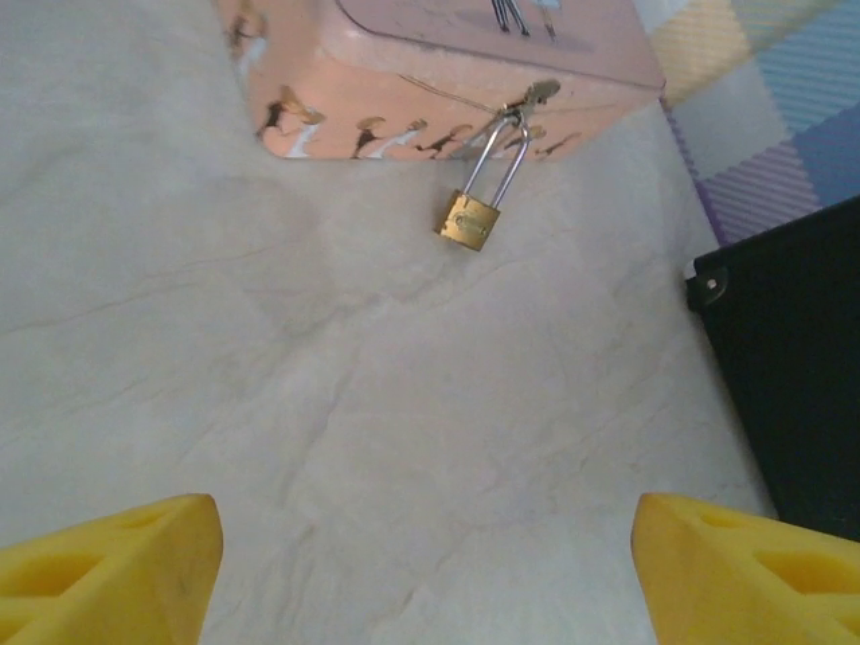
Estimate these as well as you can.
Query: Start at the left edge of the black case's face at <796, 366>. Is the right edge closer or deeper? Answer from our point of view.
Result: closer
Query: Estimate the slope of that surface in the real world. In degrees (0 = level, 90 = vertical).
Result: 87 degrees
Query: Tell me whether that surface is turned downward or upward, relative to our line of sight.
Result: down
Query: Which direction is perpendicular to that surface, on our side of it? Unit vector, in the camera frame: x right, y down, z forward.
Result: [-0.77, 0.20, -0.60]
